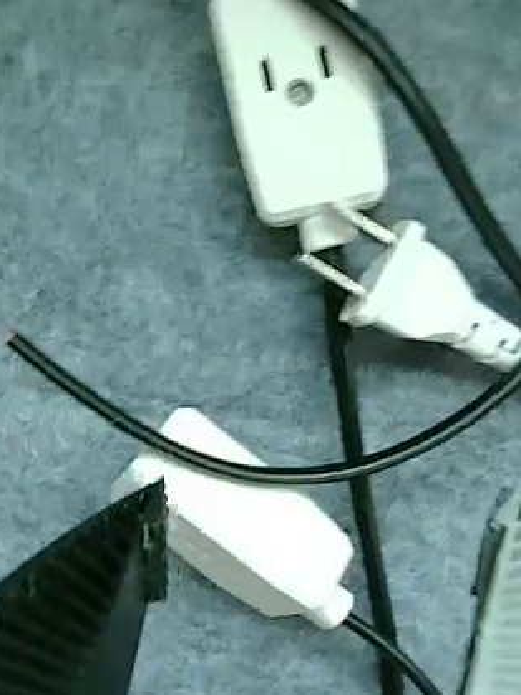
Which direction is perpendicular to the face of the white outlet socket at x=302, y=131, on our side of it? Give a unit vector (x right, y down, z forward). [-0.01, -0.07, -1.00]
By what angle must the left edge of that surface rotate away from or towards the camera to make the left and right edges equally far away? turn it away from the camera by 2°
